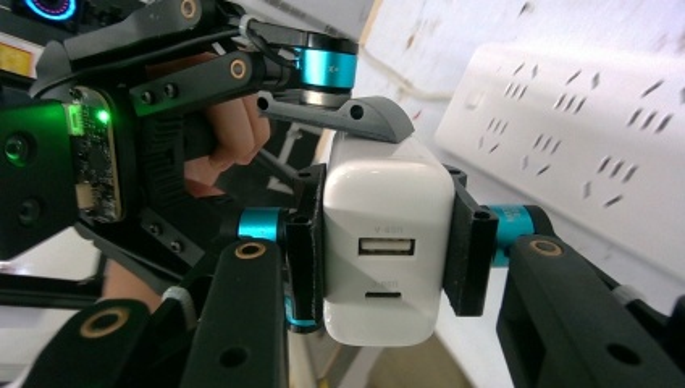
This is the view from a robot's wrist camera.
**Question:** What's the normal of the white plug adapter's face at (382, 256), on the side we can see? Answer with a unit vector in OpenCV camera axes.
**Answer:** (0.00, 0.28, -0.96)

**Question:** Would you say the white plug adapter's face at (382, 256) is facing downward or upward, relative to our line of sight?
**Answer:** down

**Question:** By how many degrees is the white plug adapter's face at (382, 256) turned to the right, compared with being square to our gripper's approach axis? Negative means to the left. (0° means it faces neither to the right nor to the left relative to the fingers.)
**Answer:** 0

